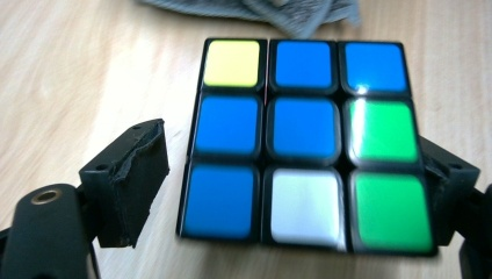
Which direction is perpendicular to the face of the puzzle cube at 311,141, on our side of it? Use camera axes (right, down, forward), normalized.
[-0.07, -0.35, -0.94]
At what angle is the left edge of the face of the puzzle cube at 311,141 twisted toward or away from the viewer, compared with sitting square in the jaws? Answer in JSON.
{"direction": "away", "degrees": 4}
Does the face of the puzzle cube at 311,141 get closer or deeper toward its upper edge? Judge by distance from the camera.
Deeper
